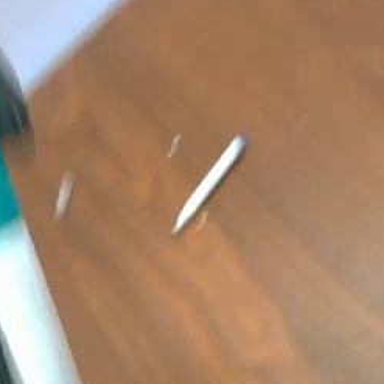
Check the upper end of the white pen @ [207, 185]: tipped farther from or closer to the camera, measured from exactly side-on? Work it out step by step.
Ends: upper [244, 136]; lower [172, 232]
Axis, lower to upper (right, down, forward): x=0.59, y=-0.78, z=0.22
Result: Farther from the camera.
